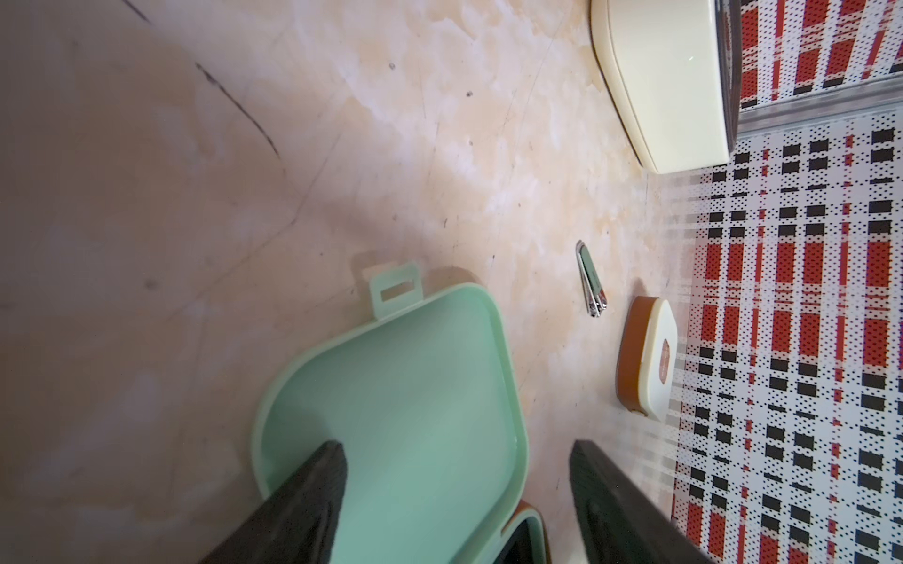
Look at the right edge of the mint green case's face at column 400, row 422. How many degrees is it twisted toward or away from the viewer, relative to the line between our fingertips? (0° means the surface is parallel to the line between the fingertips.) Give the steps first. Normal (right, down, forward): [0.71, 0.03, -0.70]
Line between the fingertips: [1.00, 0.00, -0.01]
Result: Away by 46 degrees.
